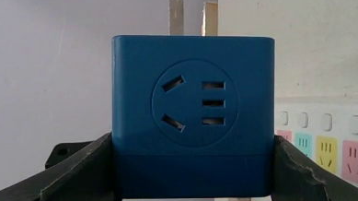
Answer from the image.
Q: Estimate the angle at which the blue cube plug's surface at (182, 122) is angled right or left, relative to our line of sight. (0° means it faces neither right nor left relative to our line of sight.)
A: 0 deg
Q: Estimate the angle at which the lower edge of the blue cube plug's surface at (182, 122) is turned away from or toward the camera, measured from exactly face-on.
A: away by 5 deg
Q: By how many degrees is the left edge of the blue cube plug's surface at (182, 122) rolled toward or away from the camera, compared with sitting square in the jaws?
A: toward by 5 deg
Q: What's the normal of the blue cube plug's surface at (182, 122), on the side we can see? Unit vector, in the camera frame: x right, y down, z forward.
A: x=0.00, y=0.02, z=-1.00
